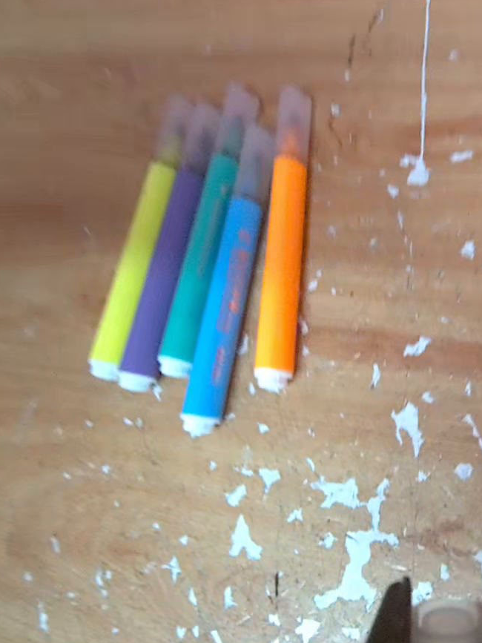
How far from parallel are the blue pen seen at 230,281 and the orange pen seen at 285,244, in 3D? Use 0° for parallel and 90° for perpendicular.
7°
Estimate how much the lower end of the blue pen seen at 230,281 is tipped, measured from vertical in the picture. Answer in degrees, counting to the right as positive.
-12
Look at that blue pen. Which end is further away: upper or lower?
upper
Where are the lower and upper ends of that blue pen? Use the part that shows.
196,437 and 263,128
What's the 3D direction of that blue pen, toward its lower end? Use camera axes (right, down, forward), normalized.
x=-0.20, y=0.96, z=-0.21
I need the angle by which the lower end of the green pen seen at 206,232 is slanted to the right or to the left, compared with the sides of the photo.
left by 14°
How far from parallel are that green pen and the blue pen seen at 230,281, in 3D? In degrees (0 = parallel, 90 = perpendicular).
1°
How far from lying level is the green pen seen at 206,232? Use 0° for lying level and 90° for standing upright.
1°
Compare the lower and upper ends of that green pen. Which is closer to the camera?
lower
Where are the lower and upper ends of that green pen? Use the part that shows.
171,377 and 242,85
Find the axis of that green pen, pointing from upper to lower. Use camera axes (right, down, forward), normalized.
x=-0.20, y=0.96, z=-0.22
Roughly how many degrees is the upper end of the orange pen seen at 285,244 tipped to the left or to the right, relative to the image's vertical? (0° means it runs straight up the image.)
right by 5°
